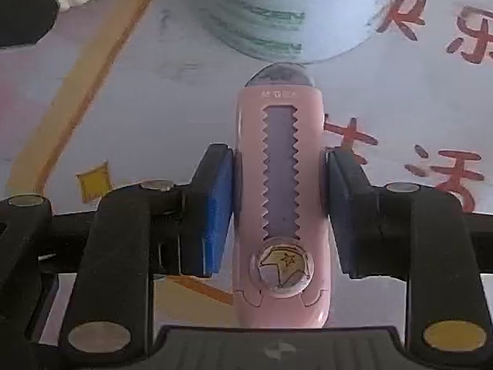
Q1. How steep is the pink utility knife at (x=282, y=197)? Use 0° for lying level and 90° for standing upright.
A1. 2 degrees.

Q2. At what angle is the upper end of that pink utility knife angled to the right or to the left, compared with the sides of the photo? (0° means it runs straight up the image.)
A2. To the left by 1 degree.

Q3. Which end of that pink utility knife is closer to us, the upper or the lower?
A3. The lower end.

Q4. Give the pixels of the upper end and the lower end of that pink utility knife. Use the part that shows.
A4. (x=281, y=65) and (x=284, y=329)

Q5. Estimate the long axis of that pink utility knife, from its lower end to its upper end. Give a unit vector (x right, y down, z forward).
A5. x=0.01, y=-0.96, z=0.28

